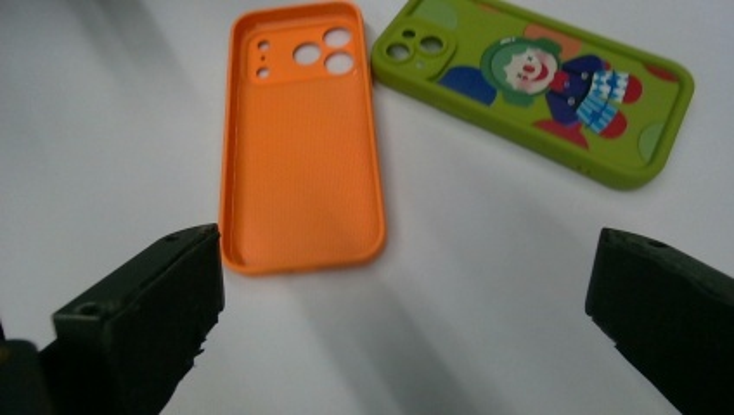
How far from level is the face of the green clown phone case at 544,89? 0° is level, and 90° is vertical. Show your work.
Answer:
Normal (right, down, forward): x=-0.06, y=-0.38, z=-0.92
Up: x=-0.08, y=-0.37, z=-0.93
Result: 1 degree
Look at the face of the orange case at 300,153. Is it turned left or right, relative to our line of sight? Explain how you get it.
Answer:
Normal (right, down, forward): x=-0.08, y=-0.37, z=-0.93
Result: left
